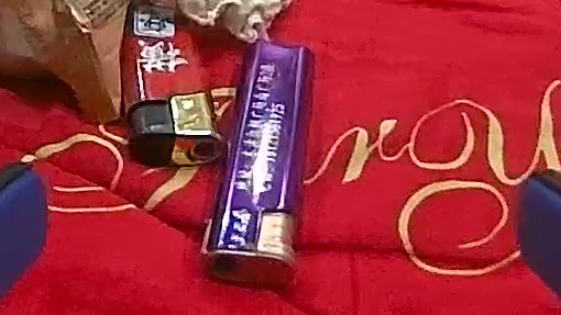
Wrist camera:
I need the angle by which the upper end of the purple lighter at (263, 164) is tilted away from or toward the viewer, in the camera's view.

45 degrees away from the viewer

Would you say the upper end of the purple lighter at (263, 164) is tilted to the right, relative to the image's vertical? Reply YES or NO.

YES

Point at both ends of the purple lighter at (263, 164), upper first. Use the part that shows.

(283, 43) and (243, 284)

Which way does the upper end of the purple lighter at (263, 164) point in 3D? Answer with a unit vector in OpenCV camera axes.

[0.10, -0.70, 0.71]

